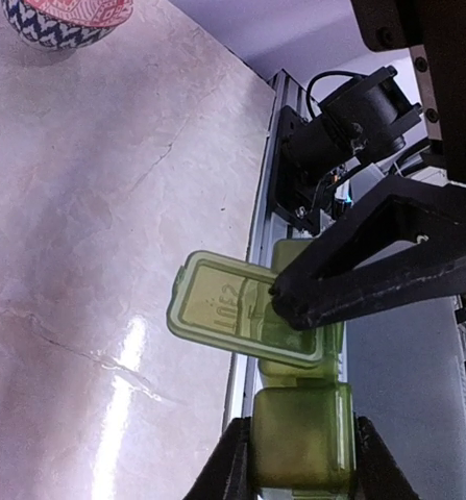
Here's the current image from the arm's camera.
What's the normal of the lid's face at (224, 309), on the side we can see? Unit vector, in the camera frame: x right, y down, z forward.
[0.23, -0.57, -0.79]
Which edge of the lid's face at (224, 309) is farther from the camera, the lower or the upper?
the upper edge
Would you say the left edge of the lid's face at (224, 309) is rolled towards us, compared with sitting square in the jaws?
yep
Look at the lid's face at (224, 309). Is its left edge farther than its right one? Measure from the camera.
nope
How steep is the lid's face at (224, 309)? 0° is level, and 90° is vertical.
26 degrees
